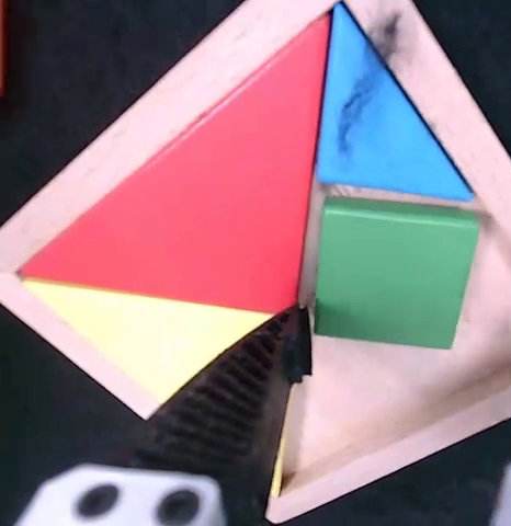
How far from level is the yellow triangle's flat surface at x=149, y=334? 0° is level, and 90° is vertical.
1°
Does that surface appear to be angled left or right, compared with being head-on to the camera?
Left
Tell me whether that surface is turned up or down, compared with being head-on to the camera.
Down
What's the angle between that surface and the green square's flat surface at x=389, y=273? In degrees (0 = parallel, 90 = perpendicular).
1°
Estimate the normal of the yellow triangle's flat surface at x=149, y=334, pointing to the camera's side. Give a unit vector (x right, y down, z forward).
x=-0.18, y=0.47, z=-0.87
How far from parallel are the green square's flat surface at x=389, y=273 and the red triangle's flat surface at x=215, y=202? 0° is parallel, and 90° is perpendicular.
0°
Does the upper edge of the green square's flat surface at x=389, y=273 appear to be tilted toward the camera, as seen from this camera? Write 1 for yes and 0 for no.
1
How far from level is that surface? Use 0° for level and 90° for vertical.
1°
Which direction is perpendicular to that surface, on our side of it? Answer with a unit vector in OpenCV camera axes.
x=-0.18, y=0.48, z=-0.86
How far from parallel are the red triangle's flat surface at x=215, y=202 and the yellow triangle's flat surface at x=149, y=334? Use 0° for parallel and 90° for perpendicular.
1°
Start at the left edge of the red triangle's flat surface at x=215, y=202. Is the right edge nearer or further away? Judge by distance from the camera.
Nearer
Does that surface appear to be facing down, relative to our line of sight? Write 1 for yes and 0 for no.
1
